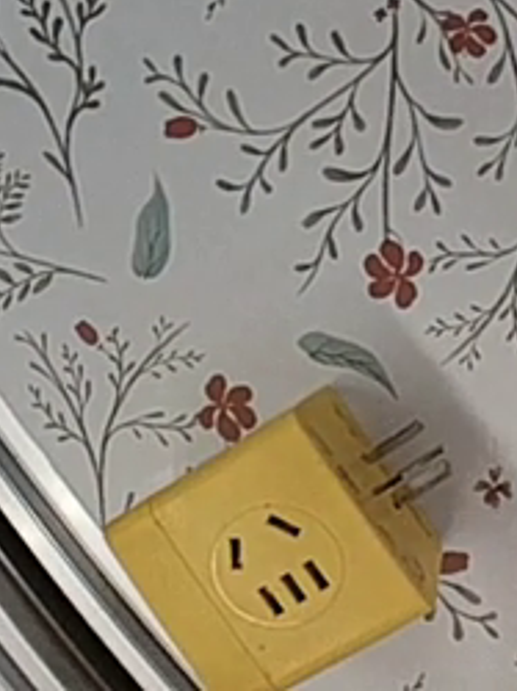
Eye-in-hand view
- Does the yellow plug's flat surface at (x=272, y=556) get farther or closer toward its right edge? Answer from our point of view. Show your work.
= Normal (right, down, forward): [-0.21, 0.05, -0.98]
Result: closer
